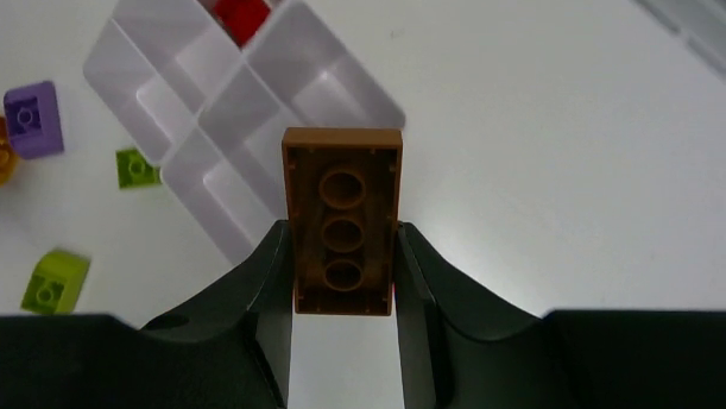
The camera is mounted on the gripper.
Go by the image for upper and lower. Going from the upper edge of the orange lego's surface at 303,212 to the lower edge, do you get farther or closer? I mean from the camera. farther
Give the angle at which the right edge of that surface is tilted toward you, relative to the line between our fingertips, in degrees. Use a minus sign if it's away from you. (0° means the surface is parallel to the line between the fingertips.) 3
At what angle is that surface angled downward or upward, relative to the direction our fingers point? upward by 22 degrees
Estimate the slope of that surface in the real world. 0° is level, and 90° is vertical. 31 degrees
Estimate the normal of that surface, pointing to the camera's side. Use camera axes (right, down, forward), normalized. x=-0.03, y=0.52, z=-0.85
